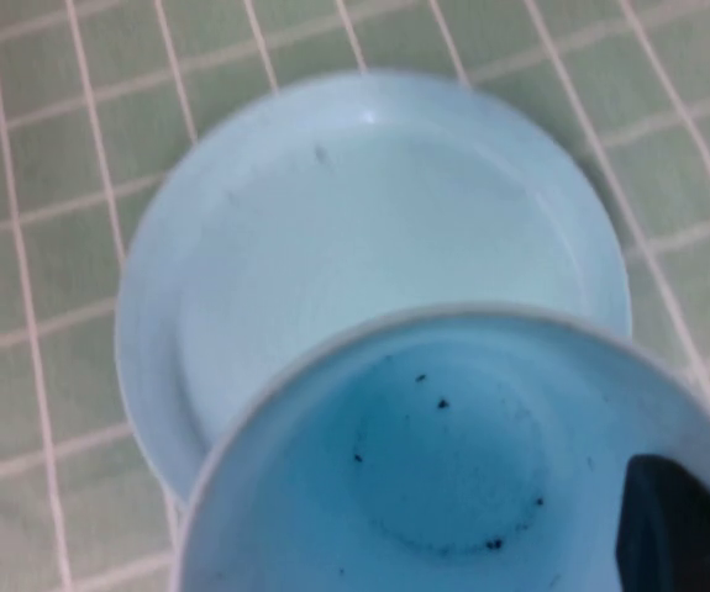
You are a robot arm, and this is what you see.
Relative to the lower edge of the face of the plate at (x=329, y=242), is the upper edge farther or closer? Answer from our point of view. Farther.
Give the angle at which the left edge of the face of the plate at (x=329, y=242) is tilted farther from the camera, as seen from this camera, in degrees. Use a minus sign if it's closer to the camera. 7
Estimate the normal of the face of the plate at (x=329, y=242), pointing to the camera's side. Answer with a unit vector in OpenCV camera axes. [-0.07, -0.34, -0.94]
